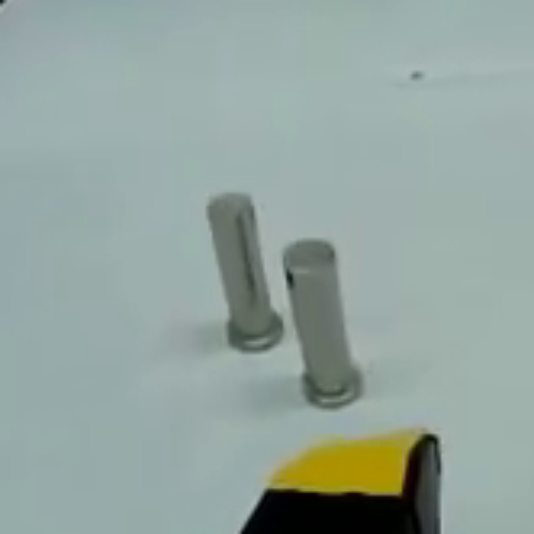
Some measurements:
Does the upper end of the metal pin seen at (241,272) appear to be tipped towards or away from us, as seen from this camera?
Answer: Towards.
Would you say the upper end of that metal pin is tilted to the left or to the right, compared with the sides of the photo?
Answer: Left.
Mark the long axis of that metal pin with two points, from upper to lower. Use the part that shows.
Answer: (227,193) and (259,350)
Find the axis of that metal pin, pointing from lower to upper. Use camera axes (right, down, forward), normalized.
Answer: (-0.14, -0.80, -0.58)
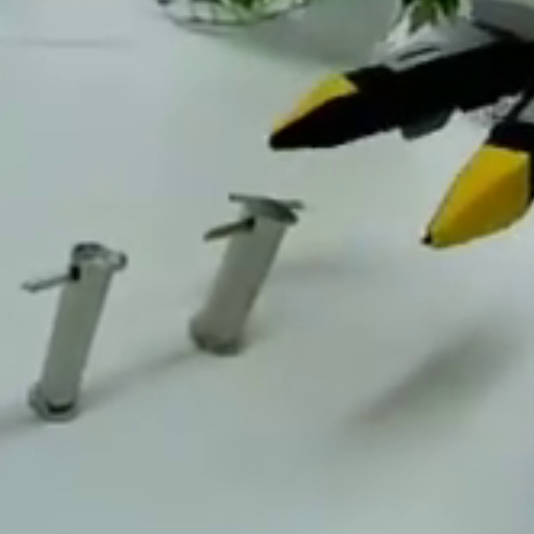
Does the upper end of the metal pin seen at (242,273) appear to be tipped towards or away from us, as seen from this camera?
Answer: Towards.
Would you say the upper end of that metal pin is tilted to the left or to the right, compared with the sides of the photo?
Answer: Right.
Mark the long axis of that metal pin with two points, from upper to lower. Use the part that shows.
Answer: (275,193) and (207,351)
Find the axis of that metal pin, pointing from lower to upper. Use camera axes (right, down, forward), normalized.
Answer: (0.36, -0.81, -0.46)
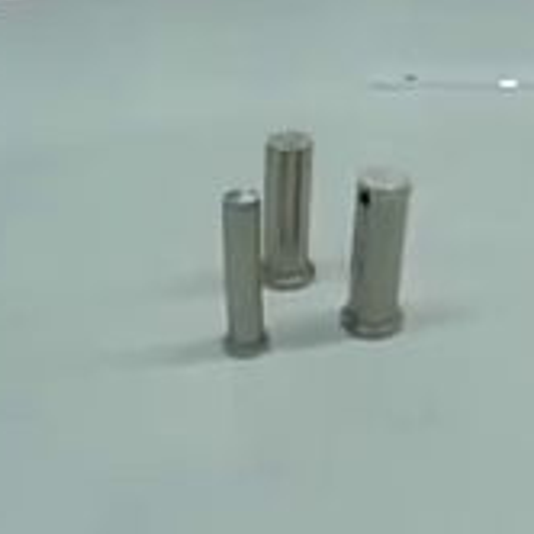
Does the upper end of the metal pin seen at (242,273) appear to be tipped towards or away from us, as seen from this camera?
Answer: Towards.
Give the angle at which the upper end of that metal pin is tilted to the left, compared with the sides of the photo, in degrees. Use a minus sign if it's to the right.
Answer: 2
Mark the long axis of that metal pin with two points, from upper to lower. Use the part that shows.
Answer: (240,190) and (246,356)
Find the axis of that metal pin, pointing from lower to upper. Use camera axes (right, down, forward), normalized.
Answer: (-0.02, -0.88, -0.47)
